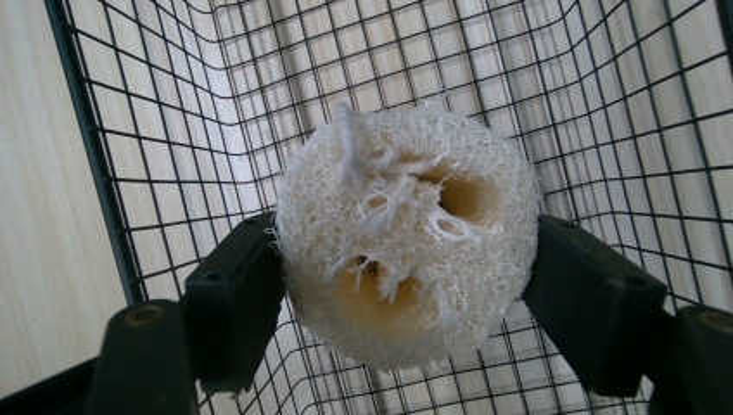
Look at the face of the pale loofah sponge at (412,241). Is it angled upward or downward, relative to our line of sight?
down

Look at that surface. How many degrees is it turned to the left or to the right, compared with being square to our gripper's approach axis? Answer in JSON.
{"direction": "right", "degrees": 2}

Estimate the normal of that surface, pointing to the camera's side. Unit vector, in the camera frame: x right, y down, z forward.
x=0.05, y=0.27, z=-0.96

